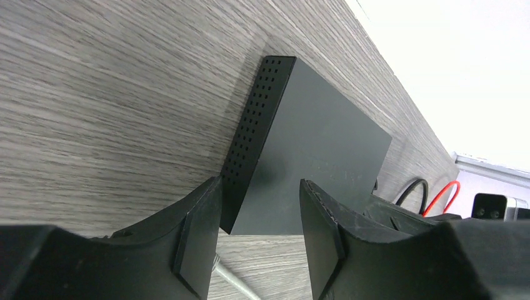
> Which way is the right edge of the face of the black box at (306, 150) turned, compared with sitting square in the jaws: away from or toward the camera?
away
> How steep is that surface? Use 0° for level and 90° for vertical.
1°
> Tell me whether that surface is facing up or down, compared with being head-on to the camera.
down
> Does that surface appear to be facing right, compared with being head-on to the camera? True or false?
true
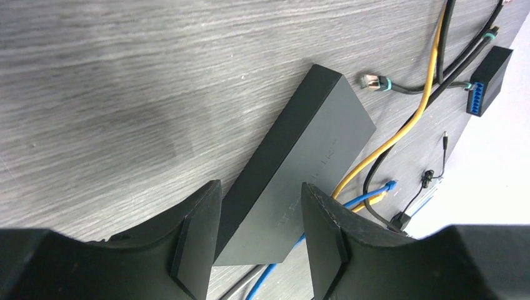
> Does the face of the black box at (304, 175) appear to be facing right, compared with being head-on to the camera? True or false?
true
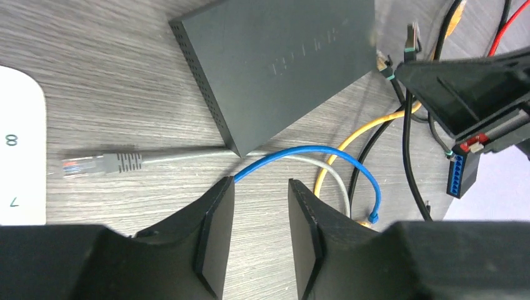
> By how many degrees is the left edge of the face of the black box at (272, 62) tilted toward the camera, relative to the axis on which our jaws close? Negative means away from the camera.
34
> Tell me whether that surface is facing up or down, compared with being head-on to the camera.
down
